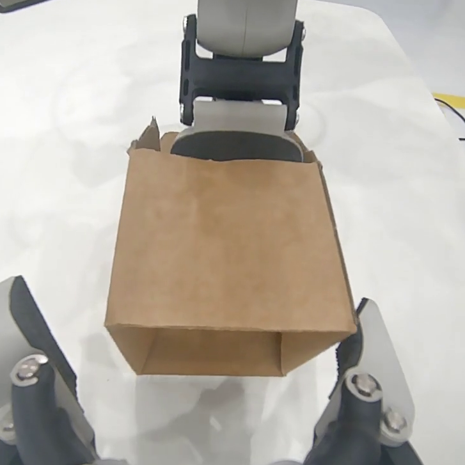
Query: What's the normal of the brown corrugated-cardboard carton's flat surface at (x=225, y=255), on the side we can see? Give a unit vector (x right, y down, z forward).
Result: x=0.13, y=-0.60, z=-0.79
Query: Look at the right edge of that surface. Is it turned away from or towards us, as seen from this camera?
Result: away
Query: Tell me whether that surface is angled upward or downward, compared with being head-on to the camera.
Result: up
